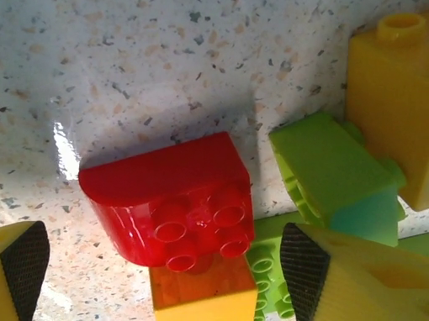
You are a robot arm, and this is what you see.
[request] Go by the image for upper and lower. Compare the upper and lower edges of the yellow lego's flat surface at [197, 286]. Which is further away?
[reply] upper
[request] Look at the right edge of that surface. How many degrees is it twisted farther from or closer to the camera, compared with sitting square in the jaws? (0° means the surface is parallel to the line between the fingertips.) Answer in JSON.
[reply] {"direction": "closer", "degrees": 1}
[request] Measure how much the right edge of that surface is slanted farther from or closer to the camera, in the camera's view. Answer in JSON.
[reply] {"direction": "farther", "degrees": 4}
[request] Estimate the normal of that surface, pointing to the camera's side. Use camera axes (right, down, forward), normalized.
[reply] (0.10, -0.57, -0.81)
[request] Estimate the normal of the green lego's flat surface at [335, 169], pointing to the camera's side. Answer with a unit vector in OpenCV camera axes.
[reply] (-0.16, -0.53, -0.83)
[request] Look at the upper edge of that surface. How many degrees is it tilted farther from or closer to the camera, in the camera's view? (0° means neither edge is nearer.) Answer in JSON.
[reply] {"direction": "farther", "degrees": 31}
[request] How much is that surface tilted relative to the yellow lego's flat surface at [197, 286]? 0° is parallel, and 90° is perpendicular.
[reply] 15°
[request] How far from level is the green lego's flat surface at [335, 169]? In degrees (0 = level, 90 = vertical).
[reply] 79°
